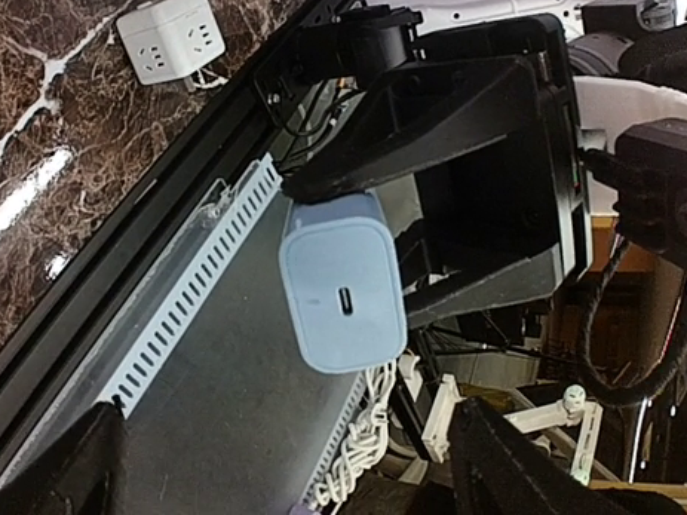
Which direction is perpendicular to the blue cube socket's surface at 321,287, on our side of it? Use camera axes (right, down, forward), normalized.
x=0.03, y=0.41, z=-0.91

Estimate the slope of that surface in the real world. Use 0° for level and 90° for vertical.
60°.

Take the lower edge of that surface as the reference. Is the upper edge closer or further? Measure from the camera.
Closer.

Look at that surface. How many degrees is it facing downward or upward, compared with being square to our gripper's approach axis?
Upward by 11°.

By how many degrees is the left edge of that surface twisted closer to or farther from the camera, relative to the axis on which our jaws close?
Farther from the camera by 4°.

